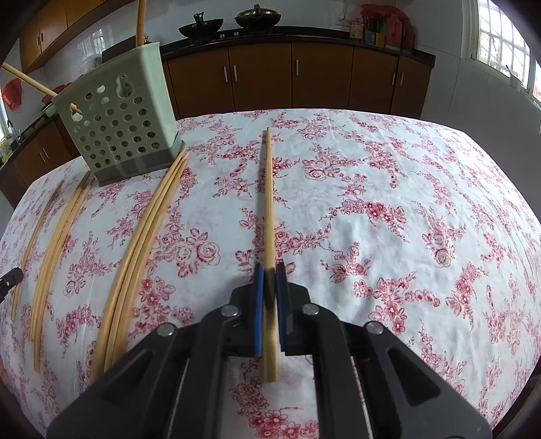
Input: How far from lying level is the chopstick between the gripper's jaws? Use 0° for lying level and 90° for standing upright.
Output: 1°.
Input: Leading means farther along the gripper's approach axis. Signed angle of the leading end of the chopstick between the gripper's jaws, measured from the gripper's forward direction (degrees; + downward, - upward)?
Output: -35
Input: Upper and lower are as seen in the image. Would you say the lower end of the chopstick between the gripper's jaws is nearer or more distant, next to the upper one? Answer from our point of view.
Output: Nearer.
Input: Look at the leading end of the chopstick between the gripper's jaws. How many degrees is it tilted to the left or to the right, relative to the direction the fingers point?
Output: Left by 1°.
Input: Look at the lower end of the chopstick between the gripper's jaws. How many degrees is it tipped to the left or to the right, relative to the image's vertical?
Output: Right by 1°.
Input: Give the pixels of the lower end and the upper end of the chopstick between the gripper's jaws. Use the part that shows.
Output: 271,382 and 268,127
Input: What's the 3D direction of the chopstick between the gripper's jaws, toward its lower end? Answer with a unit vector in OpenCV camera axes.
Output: [0.01, 0.76, -0.64]
